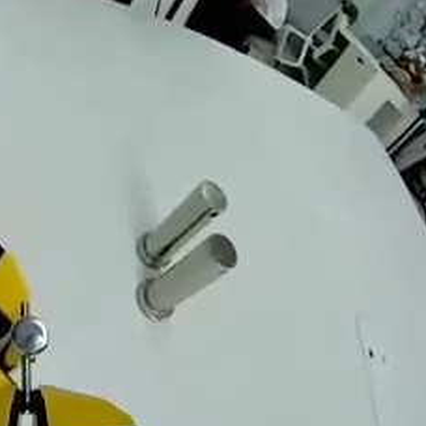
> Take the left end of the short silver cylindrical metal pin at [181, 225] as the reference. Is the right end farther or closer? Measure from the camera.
closer
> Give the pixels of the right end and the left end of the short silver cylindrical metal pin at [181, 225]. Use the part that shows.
[219, 187] and [142, 261]
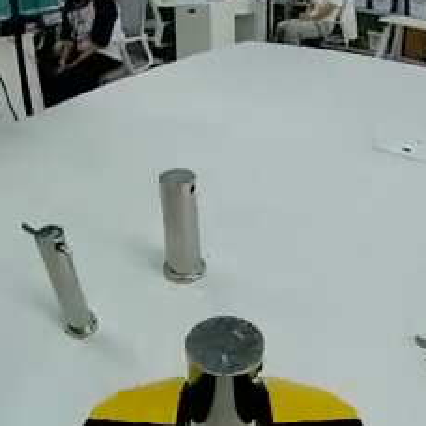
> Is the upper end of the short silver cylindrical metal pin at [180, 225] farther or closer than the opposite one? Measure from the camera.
closer
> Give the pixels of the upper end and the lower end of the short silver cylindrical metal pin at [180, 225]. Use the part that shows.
[174, 169] and [186, 281]
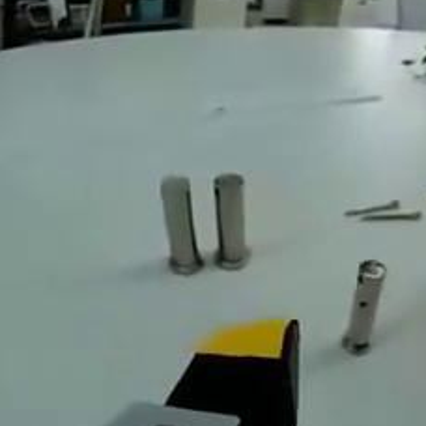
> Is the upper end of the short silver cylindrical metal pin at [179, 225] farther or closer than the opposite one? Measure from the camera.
closer
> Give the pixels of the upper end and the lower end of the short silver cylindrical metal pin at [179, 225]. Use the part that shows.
[174, 176] and [187, 274]
